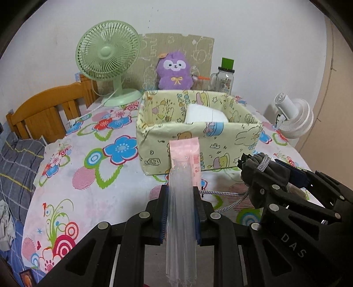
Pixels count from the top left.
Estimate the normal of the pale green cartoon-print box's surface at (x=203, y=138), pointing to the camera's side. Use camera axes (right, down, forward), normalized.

x=0.15, y=0.63, z=-0.76

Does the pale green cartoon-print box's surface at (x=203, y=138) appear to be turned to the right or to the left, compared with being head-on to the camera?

To the right

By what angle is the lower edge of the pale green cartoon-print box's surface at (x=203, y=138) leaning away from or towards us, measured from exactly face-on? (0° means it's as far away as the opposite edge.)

39 deg away from us

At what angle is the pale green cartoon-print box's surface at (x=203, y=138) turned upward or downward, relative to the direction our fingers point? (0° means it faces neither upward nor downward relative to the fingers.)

29 deg downward

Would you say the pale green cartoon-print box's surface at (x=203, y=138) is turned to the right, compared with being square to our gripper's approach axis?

Yes

